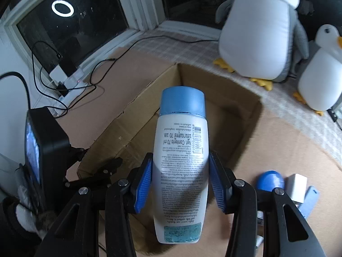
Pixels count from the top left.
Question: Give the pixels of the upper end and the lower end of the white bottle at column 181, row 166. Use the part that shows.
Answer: column 183, row 86 and column 179, row 244

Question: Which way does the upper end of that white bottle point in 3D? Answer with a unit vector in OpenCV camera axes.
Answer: (0.04, -0.97, 0.24)

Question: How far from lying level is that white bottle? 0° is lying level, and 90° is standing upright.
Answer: 11°

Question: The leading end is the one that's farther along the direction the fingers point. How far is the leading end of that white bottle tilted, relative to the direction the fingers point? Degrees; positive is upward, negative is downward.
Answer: 58

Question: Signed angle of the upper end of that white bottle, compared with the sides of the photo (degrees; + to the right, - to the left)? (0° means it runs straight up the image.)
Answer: 1

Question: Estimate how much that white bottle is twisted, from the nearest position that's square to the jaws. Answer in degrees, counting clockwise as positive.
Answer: 2

